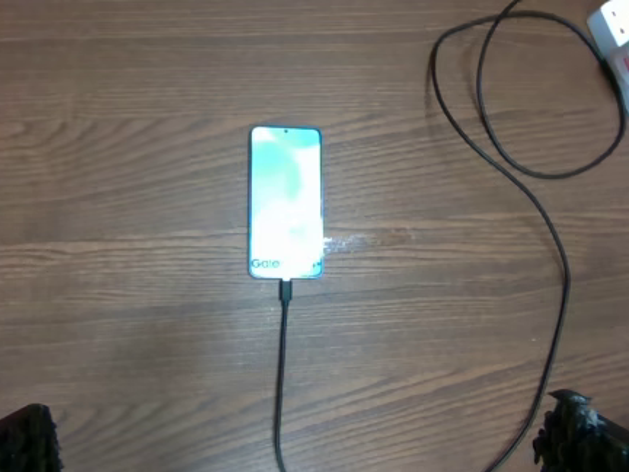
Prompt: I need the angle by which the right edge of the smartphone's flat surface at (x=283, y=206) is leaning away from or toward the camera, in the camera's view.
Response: 7 deg away

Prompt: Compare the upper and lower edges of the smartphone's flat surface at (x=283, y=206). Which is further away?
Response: upper

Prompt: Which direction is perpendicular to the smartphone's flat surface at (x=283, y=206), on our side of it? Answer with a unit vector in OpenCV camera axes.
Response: (0.18, -0.16, -0.97)

